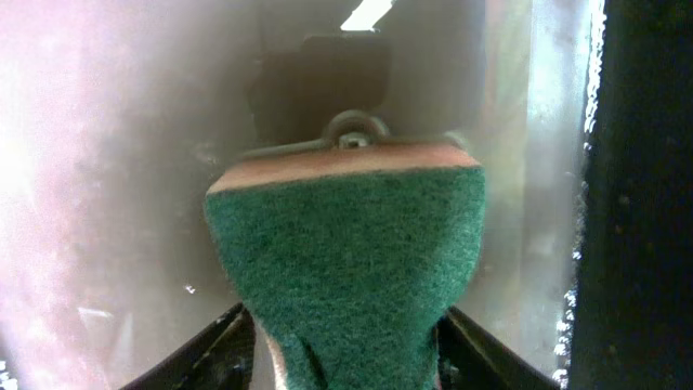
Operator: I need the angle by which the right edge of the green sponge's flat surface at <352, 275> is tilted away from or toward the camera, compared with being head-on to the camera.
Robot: Away by 3°.
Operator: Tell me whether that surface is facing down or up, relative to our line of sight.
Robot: Down.
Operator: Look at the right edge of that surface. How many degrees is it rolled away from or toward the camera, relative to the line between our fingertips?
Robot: Away by 2°.
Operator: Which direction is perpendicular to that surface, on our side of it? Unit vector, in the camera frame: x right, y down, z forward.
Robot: [0.03, 0.28, -0.96]
